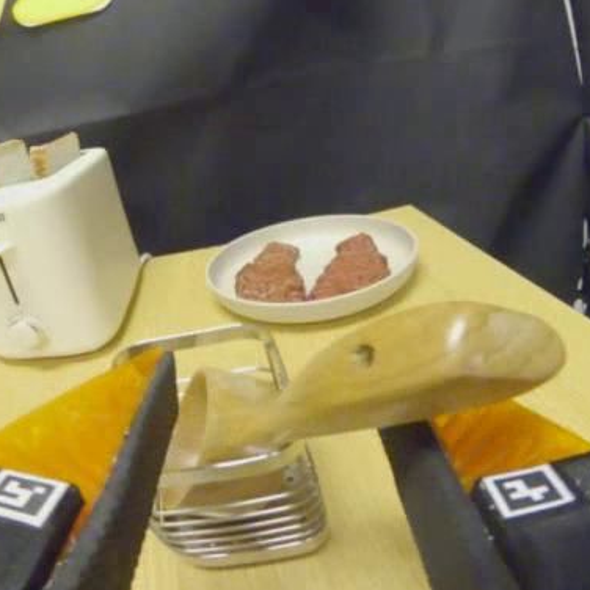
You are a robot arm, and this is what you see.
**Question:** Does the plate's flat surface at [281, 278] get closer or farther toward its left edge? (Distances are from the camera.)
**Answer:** Farther.

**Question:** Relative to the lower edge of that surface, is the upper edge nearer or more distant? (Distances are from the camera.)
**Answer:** More distant.

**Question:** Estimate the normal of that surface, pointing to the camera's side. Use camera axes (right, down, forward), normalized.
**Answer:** (-0.21, -0.82, -0.53)

